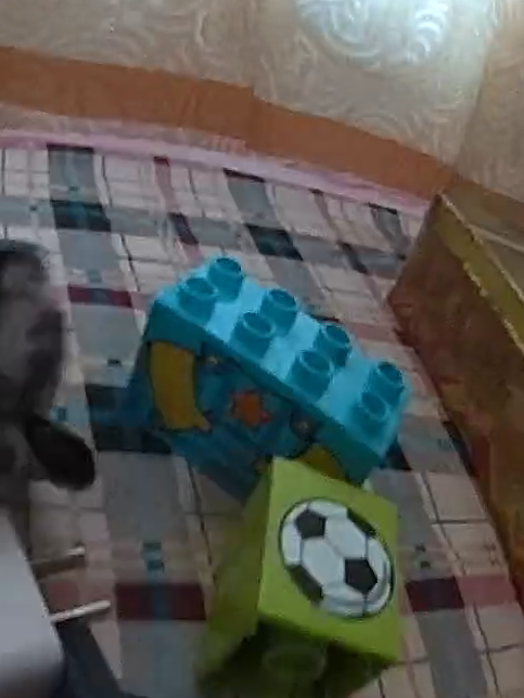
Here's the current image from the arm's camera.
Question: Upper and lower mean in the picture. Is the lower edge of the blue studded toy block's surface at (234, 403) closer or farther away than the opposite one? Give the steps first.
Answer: Normal (right, down, forward): (-0.42, 0.40, -0.82)
Result: farther away

